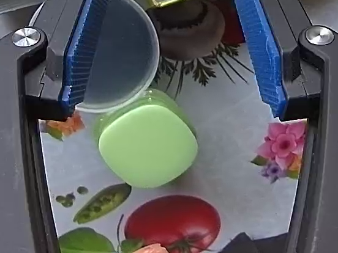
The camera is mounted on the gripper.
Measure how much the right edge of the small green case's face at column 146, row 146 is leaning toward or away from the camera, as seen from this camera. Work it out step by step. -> Normal (right, down, forward): (0.12, 0.25, -0.96)
Result: Away from the camera by 4°.
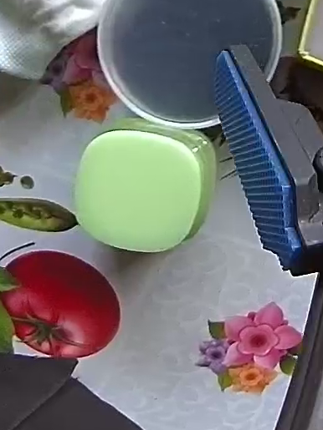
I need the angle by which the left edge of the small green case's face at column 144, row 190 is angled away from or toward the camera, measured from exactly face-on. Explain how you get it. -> Normal (right, down, forward): (-0.16, 0.22, -0.96)
Result: Away from the camera by 11°.
